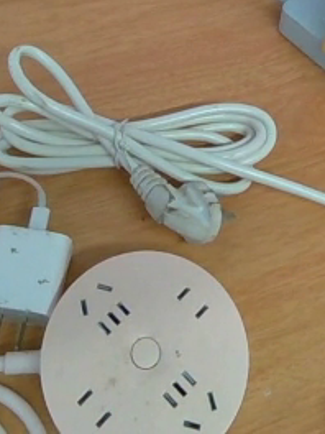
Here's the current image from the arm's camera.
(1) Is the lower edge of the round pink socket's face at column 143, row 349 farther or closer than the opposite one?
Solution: Closer
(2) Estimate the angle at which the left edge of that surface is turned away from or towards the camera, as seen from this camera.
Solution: 1° towards
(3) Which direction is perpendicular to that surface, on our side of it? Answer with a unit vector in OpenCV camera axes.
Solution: (0.04, -0.39, -0.92)
